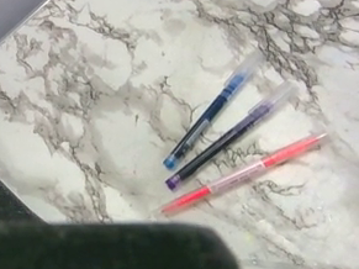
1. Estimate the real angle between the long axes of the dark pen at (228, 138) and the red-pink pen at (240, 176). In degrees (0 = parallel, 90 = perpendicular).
14 degrees
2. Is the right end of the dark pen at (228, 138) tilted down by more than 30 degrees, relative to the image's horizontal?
no
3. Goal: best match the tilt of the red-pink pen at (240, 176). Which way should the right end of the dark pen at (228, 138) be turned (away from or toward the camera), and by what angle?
turn it toward the camera by 7 degrees
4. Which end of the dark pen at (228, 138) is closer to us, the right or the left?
left
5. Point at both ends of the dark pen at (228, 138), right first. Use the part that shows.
(293, 85) and (168, 187)
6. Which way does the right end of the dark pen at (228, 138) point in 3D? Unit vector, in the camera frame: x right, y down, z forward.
(0.74, -0.66, 0.09)
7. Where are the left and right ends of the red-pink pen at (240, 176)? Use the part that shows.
(162, 212) and (326, 135)
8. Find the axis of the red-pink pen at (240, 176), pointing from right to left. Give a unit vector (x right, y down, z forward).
(-0.87, 0.49, 0.04)
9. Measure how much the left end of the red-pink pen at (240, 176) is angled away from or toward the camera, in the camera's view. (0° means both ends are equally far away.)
0 degrees
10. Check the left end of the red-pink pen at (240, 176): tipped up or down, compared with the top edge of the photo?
down
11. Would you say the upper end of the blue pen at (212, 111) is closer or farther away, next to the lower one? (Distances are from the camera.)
farther away
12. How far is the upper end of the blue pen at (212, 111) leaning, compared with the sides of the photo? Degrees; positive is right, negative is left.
40
